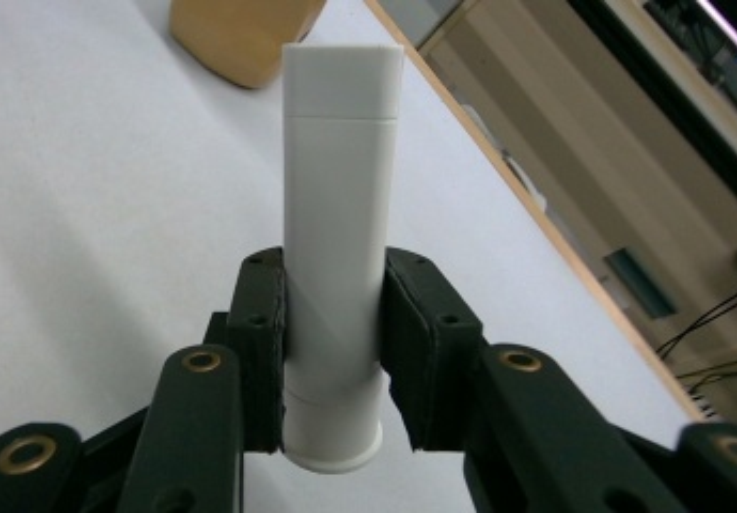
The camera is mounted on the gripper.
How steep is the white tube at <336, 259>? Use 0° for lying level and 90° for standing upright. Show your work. Ends: upper <344, 45>; lower <327, 473>
Axis, lower to upper (right, down, forward): (0.06, -0.95, -0.30)
Up: (0.65, -0.48, -0.59)
Result: 42 deg
